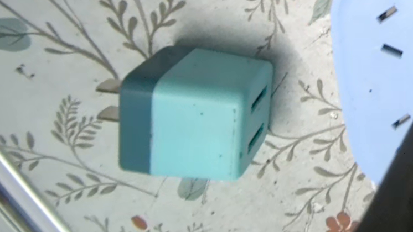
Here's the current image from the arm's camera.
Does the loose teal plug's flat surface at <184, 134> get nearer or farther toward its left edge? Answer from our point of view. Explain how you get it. Normal (right, down, forward): [-0.45, 0.58, -0.68]
Result: farther
